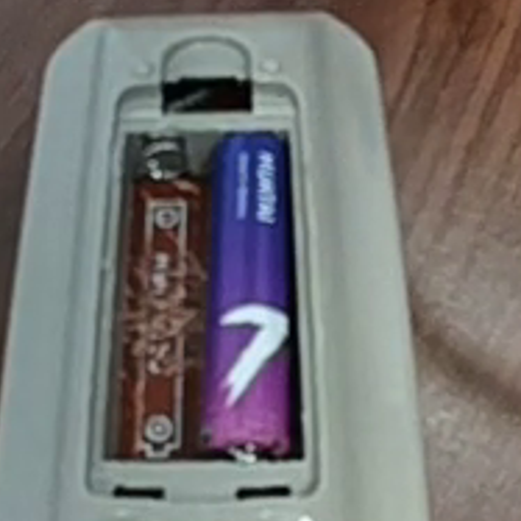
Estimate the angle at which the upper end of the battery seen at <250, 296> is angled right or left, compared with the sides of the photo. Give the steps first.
Ends: upper <249, 132>; lower <250, 461>
Result: 0 deg
